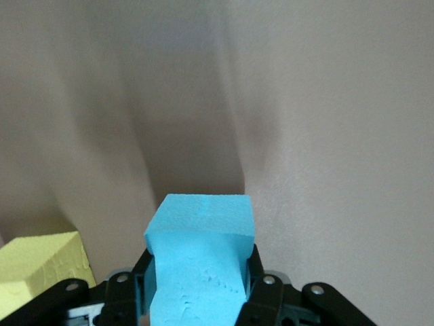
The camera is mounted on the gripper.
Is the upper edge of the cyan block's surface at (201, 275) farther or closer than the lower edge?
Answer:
Closer.
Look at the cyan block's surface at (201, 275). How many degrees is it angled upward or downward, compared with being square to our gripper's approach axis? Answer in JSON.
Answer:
{"direction": "down", "degrees": 6}
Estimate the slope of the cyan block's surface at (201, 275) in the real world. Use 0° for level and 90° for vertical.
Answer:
6 degrees.
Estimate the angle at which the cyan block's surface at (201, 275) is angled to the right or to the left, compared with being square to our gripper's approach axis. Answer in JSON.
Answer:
{"direction": "left", "degrees": 2}
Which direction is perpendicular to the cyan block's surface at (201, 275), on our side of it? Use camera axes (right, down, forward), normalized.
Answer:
x=-0.04, y=0.18, z=-0.98
